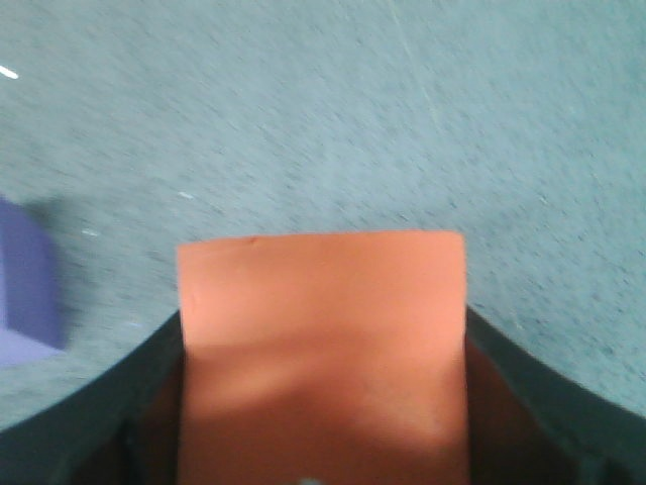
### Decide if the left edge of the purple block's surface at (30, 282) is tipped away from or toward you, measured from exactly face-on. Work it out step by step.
Normal (right, down, forward): x=0.96, y=-0.22, z=0.20
Result: Toward me.

